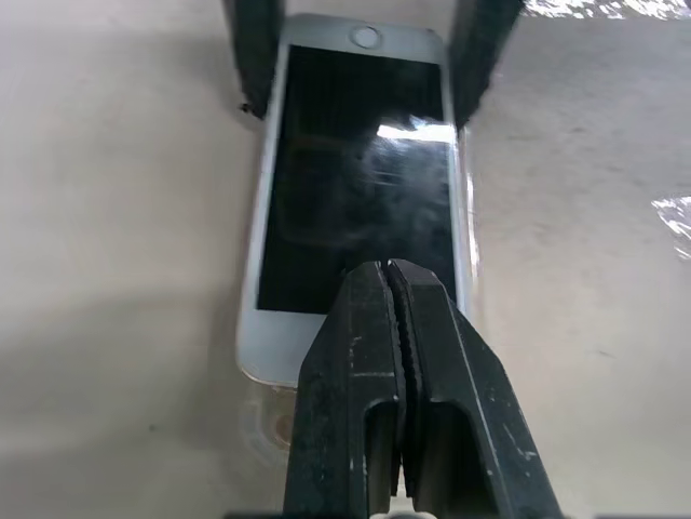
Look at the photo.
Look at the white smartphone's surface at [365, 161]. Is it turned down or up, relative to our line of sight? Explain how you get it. Normal (right, down, forward): [0.11, -0.38, -0.92]
Result: Up
